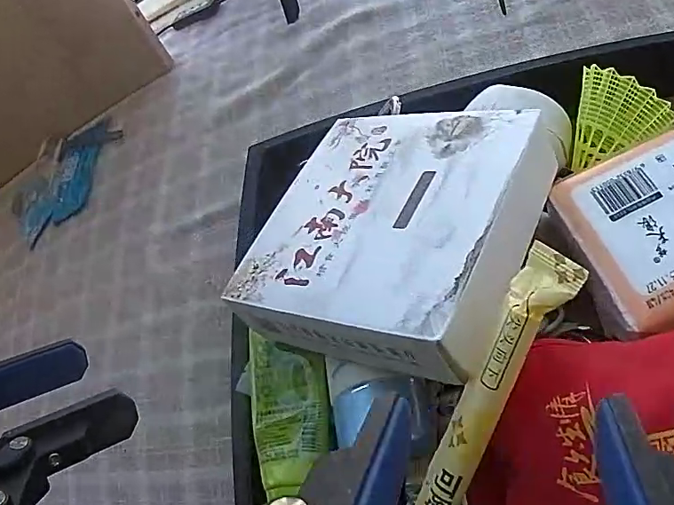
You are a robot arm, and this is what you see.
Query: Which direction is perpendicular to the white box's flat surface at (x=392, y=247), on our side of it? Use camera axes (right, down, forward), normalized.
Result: [-0.49, -0.61, -0.62]
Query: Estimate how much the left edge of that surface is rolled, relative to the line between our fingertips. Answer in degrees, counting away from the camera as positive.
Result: 16
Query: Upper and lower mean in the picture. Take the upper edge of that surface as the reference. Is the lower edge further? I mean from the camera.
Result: no
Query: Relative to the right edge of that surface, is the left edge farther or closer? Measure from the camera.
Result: farther
